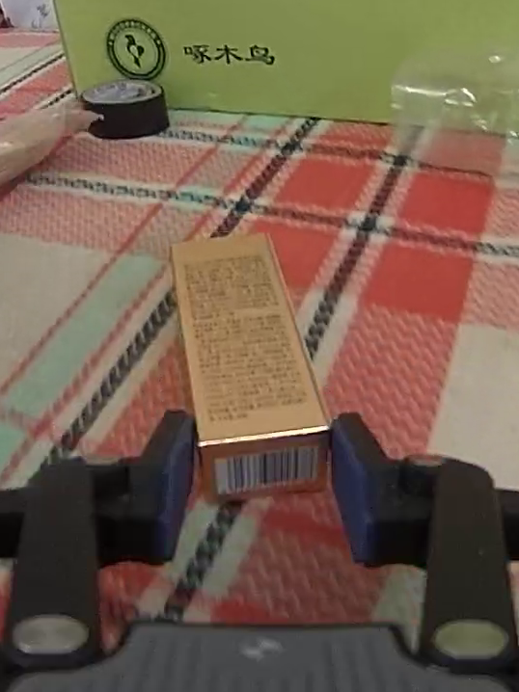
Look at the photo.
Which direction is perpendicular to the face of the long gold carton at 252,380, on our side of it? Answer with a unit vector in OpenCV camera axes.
x=-0.07, y=-0.76, z=-0.65
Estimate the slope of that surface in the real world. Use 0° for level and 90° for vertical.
3 deg
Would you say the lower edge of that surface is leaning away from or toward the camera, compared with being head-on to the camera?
toward
